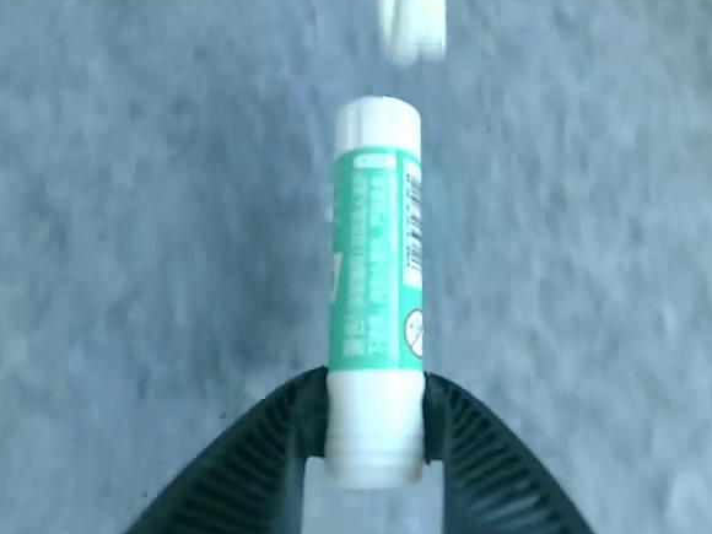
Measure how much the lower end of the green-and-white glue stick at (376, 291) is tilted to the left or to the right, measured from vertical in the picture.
0°
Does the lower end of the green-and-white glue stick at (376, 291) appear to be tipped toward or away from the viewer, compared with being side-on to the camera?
Toward the viewer
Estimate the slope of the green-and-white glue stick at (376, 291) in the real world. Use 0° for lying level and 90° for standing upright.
8°
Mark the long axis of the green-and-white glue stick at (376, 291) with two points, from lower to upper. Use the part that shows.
(377, 488) and (374, 97)
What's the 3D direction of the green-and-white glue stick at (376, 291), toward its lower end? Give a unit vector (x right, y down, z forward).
x=0.00, y=0.98, z=-0.22
